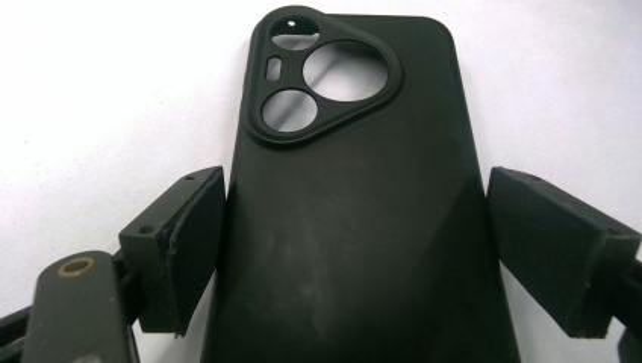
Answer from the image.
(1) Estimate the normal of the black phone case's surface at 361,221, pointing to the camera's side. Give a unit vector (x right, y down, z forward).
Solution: (-0.01, -0.39, -0.92)
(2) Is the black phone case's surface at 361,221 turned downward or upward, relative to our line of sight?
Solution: Up
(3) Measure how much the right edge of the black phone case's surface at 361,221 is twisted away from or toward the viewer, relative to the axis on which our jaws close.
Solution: 0 deg
